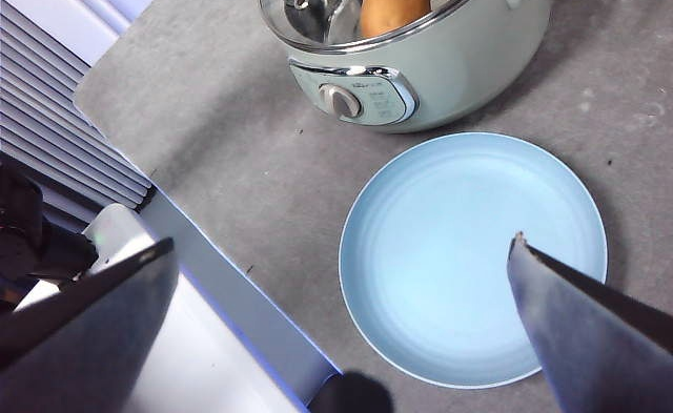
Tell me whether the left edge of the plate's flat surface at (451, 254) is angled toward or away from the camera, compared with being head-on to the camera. away
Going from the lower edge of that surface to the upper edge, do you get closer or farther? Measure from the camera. farther
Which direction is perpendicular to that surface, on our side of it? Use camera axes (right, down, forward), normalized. (-0.43, -0.39, -0.82)
